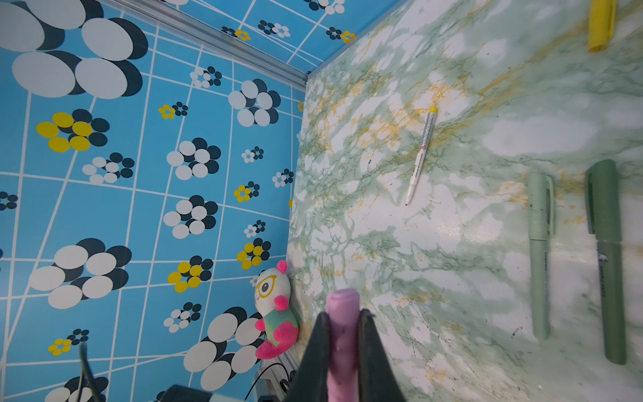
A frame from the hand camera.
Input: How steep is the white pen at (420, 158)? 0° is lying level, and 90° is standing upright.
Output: 1°.
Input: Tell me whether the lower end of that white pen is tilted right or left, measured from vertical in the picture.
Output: Left.
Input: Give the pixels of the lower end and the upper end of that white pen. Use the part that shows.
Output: (407, 205) and (434, 106)
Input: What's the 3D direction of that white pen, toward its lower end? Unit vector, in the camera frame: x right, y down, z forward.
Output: x=-0.21, y=0.95, z=0.21
